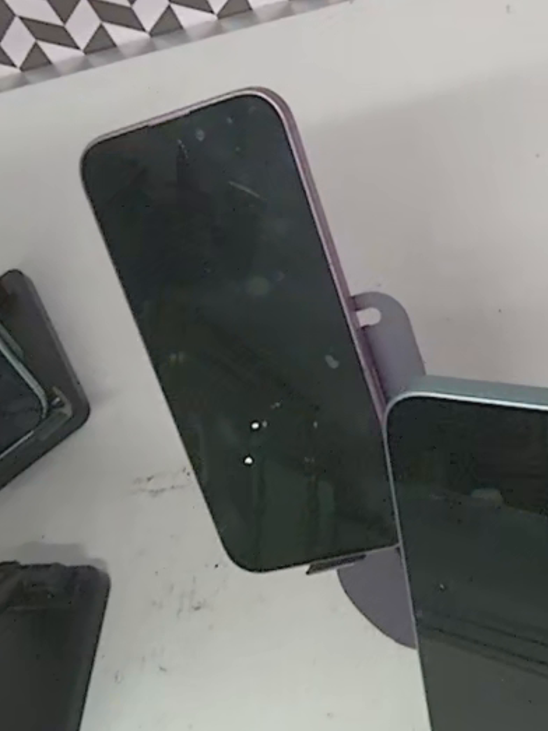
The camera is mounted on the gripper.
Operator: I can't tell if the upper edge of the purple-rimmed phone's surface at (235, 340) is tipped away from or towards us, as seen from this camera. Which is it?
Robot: towards us
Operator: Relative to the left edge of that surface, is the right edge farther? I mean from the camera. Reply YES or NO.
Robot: NO
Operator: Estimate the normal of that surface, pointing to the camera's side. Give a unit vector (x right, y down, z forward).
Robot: (-0.30, 0.44, -0.84)
